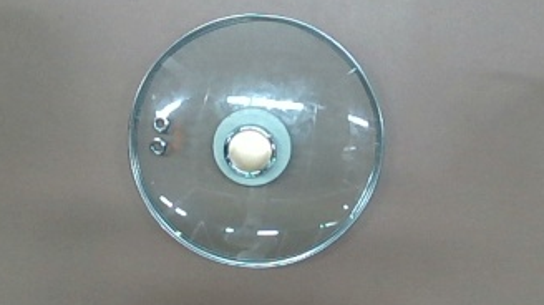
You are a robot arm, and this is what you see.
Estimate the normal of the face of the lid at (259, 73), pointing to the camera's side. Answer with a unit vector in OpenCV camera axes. [-0.02, 0.10, -0.99]
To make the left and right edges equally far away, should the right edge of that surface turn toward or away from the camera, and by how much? turn it away from the camera by 2 degrees
